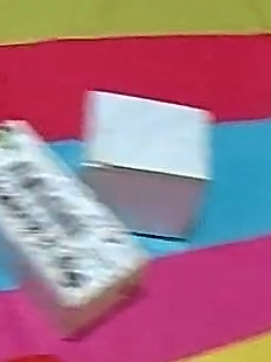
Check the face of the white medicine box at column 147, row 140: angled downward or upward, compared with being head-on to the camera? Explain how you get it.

Normal (right, down, forward): x=0.21, y=-0.65, z=-0.73
Result: up

